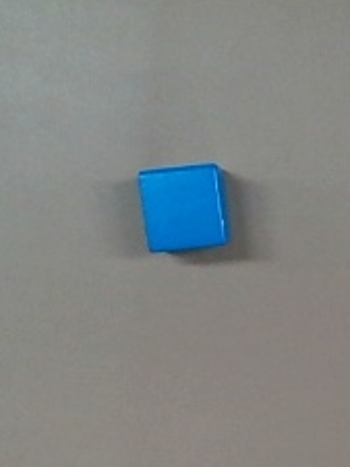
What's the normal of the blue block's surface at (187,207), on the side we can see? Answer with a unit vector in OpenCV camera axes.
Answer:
[-0.14, 0.03, -0.99]
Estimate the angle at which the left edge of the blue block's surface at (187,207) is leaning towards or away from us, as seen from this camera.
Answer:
away by 7 deg
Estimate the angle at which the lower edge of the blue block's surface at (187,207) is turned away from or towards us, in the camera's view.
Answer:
0 deg
